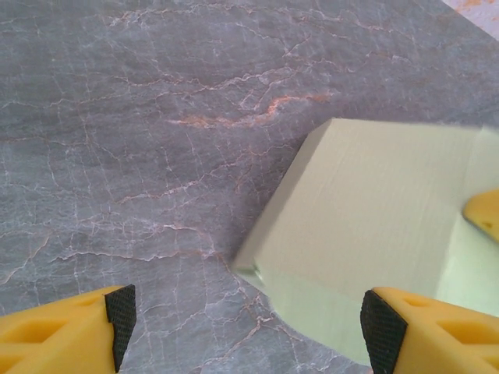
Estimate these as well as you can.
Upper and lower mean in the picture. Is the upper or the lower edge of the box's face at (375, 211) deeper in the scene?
The upper edge
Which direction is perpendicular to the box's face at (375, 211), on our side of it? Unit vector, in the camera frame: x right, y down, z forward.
x=-0.32, y=-0.61, z=-0.73
